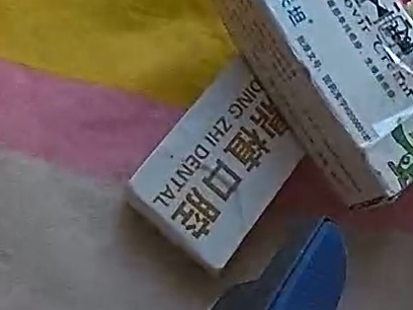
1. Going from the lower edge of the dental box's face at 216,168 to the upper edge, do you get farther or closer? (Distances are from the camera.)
farther
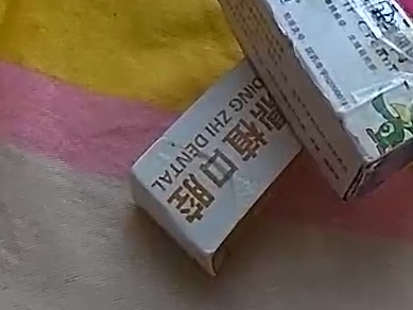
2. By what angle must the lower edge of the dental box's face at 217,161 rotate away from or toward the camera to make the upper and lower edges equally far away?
turn it away from the camera by 25°
